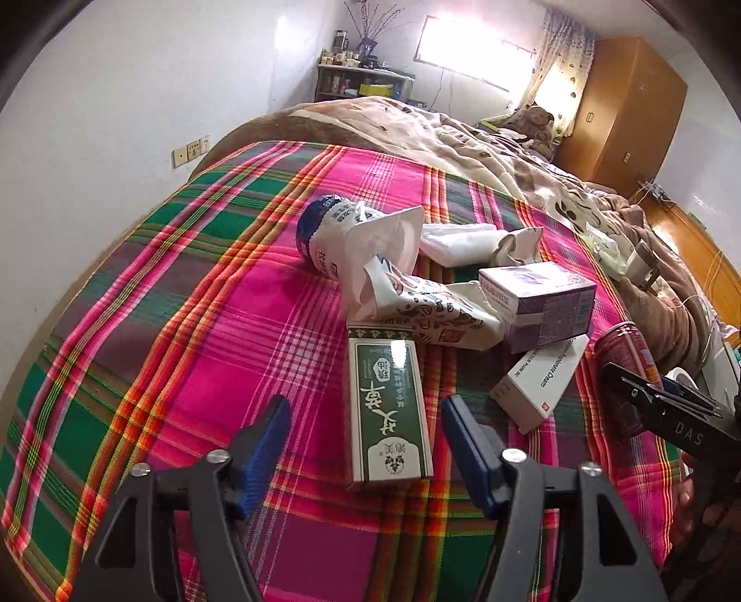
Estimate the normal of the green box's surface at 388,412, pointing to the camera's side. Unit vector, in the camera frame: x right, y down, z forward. x=0.13, y=-0.63, z=-0.77
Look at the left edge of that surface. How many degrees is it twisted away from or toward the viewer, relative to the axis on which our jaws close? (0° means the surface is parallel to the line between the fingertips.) 6 degrees toward the viewer
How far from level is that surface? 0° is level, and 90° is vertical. 5 degrees
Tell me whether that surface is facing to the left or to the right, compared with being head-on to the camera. To the right
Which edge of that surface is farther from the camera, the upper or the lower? The upper edge
